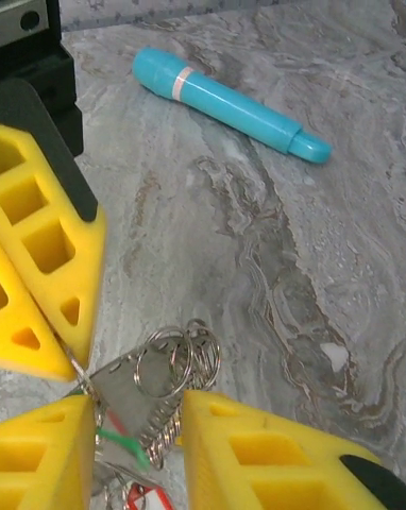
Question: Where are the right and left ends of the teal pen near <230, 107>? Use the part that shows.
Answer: <328, 158> and <135, 58>

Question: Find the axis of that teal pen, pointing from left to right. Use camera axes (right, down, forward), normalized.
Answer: [0.81, 0.55, -0.19]

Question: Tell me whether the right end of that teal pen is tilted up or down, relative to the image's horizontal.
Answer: down

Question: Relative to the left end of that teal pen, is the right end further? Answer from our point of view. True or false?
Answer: false

